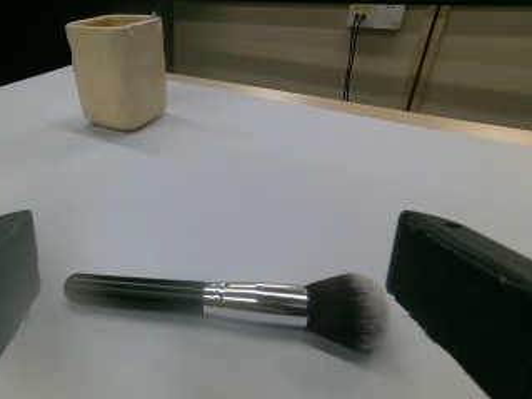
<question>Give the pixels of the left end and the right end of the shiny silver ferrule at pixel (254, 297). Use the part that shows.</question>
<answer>(203, 293) and (307, 301)</answer>
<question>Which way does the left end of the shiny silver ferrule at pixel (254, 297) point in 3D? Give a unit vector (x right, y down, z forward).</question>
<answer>x=-1.00, y=-0.03, z=-0.02</answer>
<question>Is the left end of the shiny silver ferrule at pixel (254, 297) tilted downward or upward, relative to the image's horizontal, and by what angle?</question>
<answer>5 deg up</answer>
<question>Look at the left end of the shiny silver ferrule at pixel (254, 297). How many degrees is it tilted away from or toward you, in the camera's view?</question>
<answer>0 deg</answer>
